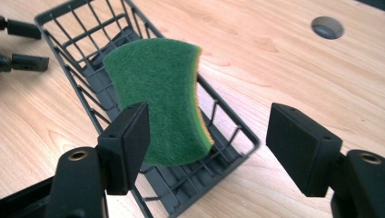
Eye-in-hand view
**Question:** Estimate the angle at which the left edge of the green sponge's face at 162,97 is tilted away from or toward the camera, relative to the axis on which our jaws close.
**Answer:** 14 deg away from the camera

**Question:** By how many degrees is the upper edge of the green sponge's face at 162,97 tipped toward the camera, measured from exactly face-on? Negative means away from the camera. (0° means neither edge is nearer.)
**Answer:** 9

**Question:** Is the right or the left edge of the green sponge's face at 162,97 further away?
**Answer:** the left edge

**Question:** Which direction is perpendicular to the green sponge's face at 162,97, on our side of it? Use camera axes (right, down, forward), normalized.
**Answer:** (-0.24, 0.19, -0.95)

